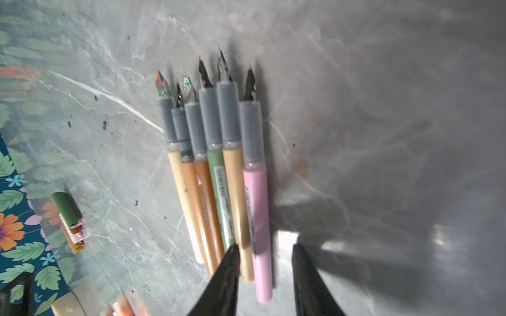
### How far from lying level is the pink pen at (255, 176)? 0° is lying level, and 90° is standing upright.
1°

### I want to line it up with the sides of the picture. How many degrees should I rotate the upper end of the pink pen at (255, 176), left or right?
turn it 5° right

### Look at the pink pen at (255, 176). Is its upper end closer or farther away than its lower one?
closer

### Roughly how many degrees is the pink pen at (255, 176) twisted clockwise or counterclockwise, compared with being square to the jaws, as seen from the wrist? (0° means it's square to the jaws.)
4° counterclockwise

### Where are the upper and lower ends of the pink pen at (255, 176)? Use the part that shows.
(247, 67) and (266, 303)

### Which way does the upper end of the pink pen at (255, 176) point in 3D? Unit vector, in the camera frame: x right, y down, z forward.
(-0.08, -0.97, -0.24)

